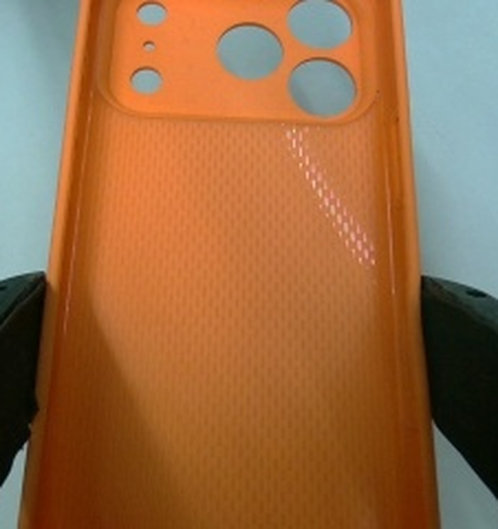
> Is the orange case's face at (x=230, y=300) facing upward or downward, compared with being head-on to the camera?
Upward.
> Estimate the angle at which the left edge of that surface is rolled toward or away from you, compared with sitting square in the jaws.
Away from me by 1 degree.
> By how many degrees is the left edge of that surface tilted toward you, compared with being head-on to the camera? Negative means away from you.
5
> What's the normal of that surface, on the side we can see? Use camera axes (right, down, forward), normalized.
(0.13, -0.26, -0.96)
